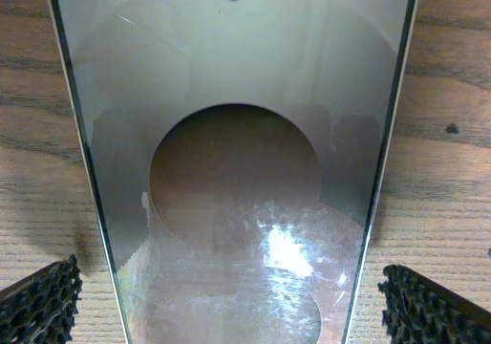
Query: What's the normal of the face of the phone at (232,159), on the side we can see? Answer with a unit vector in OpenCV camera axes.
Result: (0.05, 0.38, -0.92)
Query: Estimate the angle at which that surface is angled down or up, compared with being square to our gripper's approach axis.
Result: Up by 4 degrees.
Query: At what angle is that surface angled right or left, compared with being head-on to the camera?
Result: Right by 1 degree.
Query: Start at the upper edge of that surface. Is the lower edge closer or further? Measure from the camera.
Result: Further.
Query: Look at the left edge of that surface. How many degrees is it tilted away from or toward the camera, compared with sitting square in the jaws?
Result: Toward by 2 degrees.
